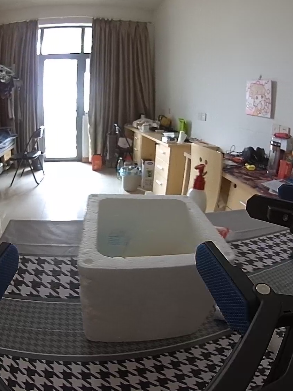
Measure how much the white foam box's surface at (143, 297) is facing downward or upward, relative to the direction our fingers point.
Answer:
down by 5 degrees
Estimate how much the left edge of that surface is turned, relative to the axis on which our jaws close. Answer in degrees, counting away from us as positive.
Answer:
0
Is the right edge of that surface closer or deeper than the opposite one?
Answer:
deeper
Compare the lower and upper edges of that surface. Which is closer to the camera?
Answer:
upper
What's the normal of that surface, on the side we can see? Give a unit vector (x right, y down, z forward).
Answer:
(0.18, 0.40, -0.90)
